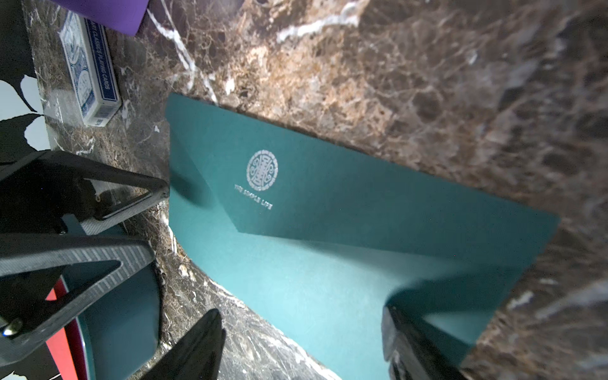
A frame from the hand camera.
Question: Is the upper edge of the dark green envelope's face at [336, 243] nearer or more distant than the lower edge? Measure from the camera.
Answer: nearer

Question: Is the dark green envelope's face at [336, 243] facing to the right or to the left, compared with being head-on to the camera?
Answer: left

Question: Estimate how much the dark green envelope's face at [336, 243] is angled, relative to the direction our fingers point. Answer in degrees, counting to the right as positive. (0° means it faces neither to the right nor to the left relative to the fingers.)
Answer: -33

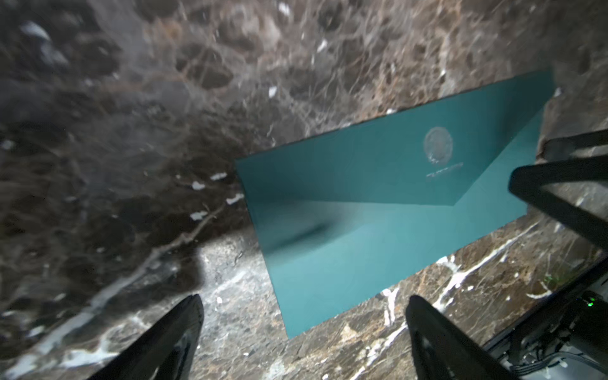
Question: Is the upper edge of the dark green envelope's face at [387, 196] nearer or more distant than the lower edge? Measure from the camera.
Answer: nearer

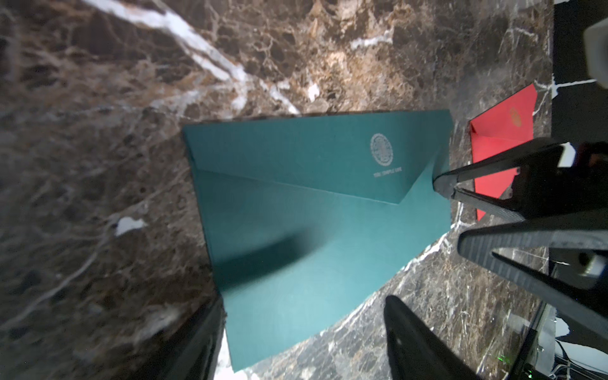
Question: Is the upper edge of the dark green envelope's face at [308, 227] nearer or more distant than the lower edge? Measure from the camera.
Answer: nearer

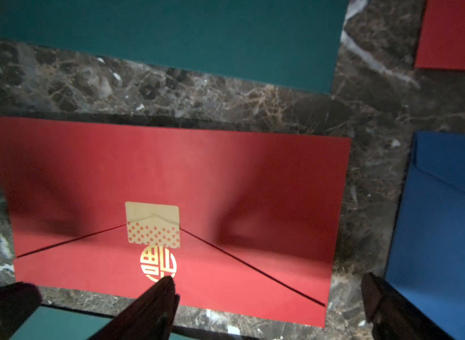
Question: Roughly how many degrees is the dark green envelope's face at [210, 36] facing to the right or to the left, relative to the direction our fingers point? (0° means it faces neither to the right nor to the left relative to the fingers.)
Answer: left by 6°

